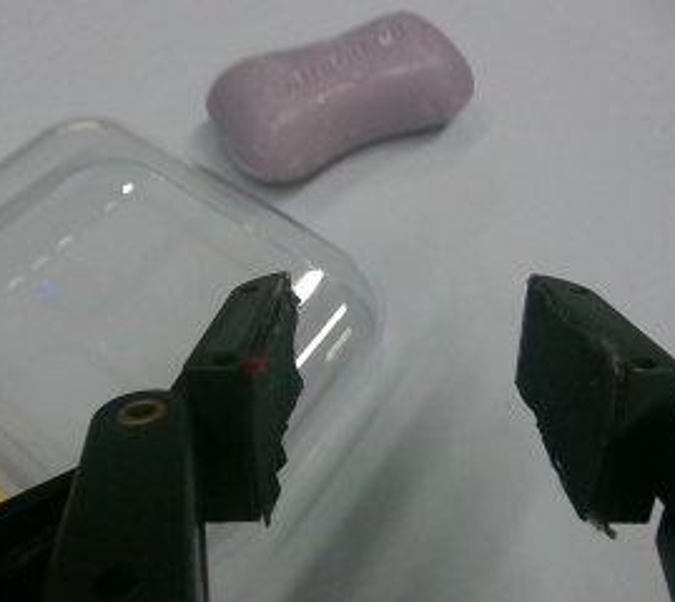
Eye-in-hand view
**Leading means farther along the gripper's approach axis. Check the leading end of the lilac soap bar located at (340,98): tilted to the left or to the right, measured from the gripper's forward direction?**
right

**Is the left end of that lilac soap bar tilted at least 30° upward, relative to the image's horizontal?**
no

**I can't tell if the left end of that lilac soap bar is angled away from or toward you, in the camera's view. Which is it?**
toward

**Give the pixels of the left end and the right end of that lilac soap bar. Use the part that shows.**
(217,139) and (468,56)

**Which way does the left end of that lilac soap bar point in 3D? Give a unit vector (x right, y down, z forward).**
x=-0.89, y=0.39, z=-0.23

